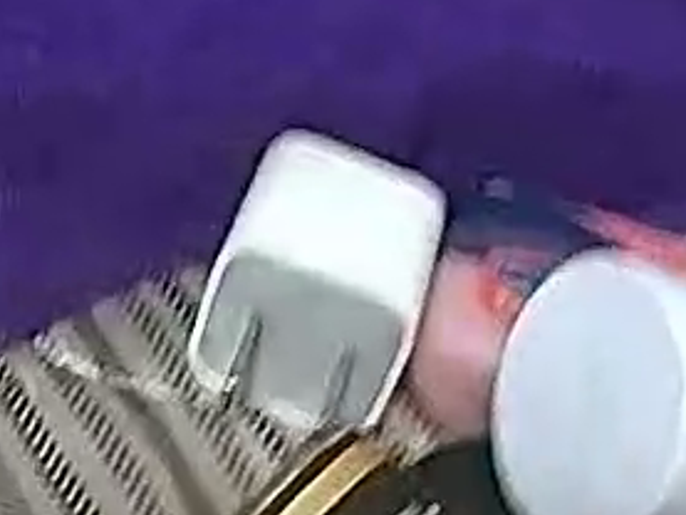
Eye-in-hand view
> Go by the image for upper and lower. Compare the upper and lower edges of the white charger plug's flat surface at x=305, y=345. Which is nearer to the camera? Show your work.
Normal (right, down, forward): [-0.18, 0.52, -0.83]
Result: The upper edge
